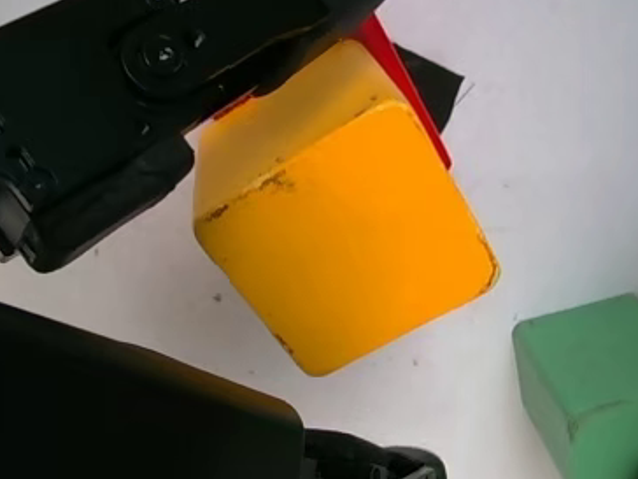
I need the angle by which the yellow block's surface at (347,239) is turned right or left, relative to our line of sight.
11° right
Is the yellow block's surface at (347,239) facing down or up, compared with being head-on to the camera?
down
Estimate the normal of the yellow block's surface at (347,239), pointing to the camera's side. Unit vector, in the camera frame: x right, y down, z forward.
x=0.14, y=0.47, z=-0.87
